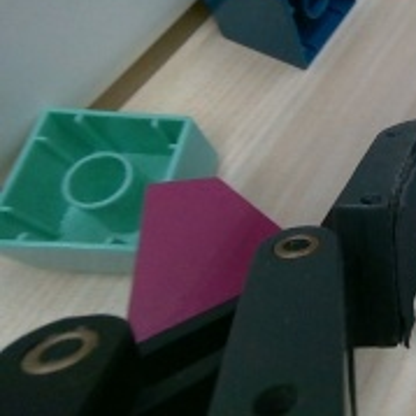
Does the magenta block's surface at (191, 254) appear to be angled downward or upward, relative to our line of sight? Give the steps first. Normal (right, down, forward): x=-0.31, y=-0.38, z=-0.87
Result: up
